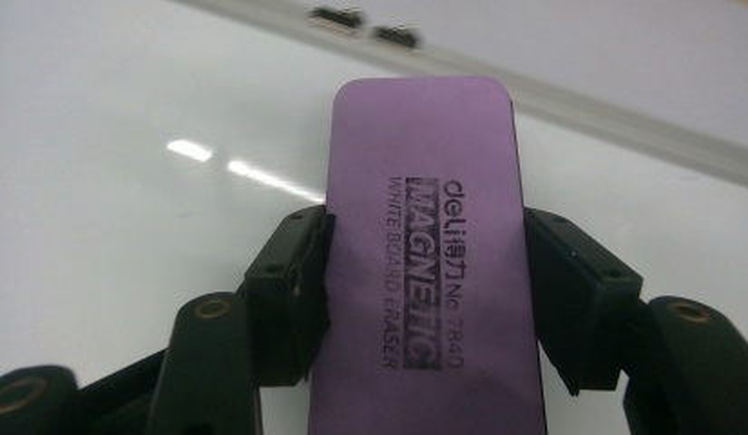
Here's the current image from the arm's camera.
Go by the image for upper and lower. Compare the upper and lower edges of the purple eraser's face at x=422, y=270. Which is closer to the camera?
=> The lower edge.
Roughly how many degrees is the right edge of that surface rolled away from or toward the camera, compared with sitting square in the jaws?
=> Toward the camera by 4°.
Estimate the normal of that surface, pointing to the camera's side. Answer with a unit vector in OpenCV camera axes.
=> (-0.08, -0.31, -0.95)
